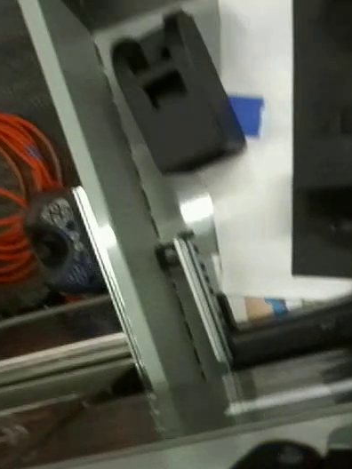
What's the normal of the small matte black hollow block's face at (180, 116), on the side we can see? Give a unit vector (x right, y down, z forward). x=-0.37, y=0.13, z=-0.92
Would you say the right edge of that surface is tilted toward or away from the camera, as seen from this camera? toward
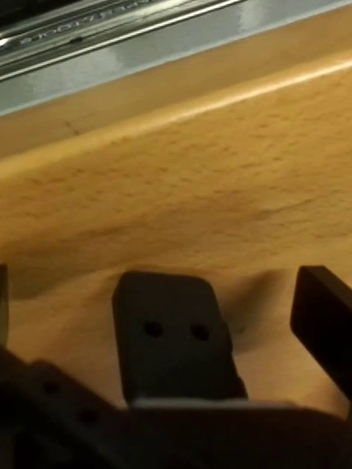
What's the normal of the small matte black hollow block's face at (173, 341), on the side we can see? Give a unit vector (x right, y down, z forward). x=0.28, y=-0.68, z=-0.67
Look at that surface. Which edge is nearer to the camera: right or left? the left edge
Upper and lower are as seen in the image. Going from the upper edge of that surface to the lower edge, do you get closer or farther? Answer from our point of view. closer
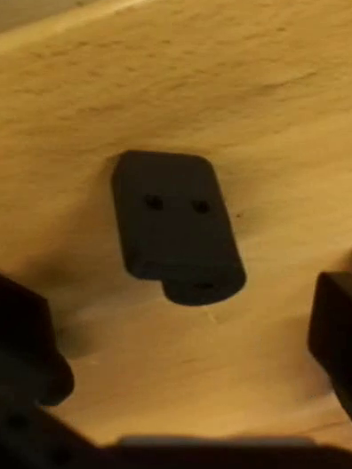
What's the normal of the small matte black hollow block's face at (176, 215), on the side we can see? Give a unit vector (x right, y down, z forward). x=0.33, y=-0.58, z=-0.74
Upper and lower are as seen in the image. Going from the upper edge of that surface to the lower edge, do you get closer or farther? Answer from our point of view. closer
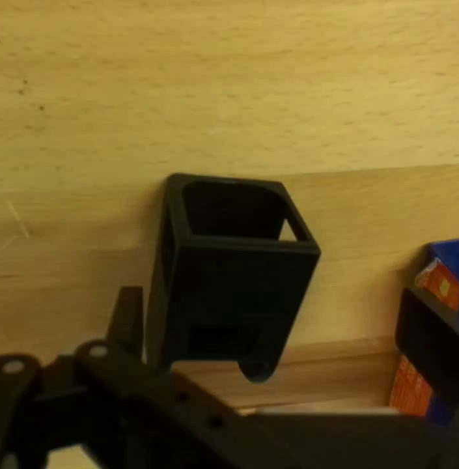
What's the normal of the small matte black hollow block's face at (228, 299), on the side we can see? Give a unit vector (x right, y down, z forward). x=0.18, y=0.59, z=-0.79
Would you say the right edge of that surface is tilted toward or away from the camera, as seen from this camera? away
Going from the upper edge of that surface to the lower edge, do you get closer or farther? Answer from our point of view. farther
